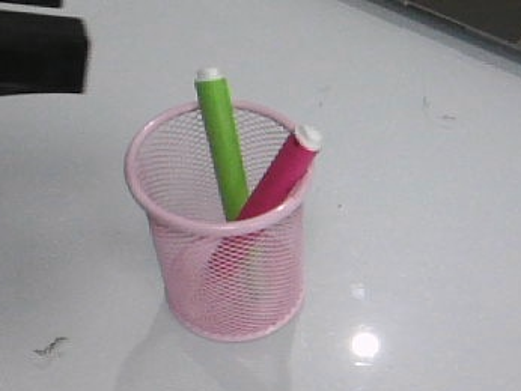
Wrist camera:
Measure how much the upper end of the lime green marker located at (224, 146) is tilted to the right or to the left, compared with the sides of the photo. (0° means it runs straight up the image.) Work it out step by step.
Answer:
Ends: upper (208, 68); lower (239, 219)
Result: Left by 12 degrees
